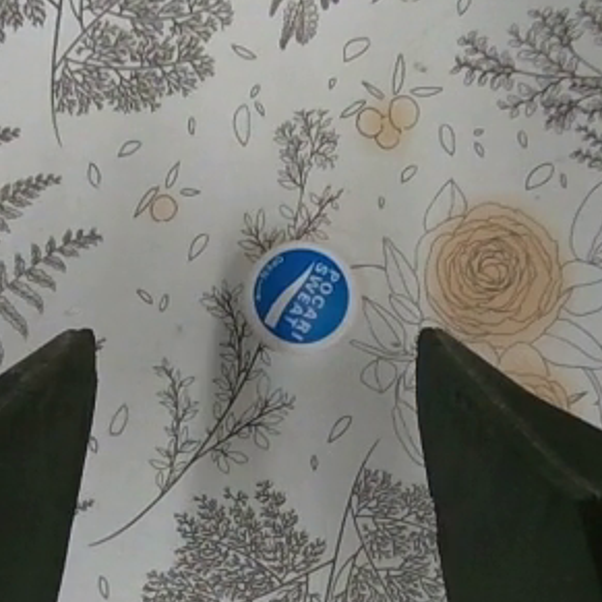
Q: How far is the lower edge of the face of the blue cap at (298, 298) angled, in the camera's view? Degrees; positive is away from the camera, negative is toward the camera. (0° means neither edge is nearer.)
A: -2
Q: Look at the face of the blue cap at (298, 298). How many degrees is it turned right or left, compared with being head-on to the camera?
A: 3 degrees right
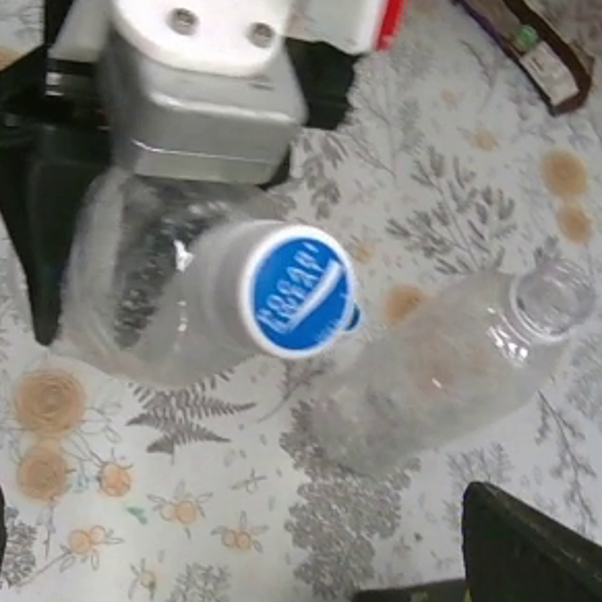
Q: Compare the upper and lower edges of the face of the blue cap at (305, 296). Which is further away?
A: the lower edge
